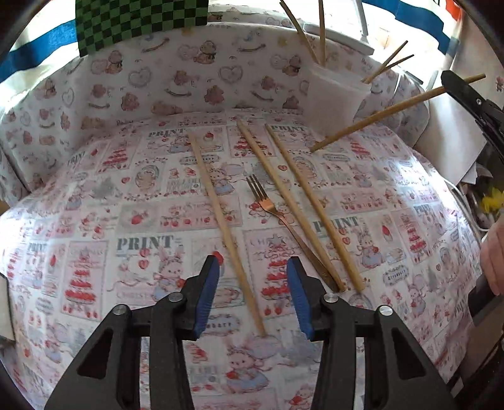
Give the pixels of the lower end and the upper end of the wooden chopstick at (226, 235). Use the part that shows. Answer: (266, 336) and (191, 132)
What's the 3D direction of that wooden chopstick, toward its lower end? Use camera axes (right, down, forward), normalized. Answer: x=0.37, y=0.77, z=-0.52
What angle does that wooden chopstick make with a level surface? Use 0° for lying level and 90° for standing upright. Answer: 1°
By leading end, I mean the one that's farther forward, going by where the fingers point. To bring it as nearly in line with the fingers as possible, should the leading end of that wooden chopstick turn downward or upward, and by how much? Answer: turn it downward by 42°
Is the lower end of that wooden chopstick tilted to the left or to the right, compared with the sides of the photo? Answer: to the right
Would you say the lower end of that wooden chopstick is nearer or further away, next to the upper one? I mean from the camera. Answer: nearer
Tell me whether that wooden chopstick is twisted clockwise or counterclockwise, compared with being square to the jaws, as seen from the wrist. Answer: counterclockwise
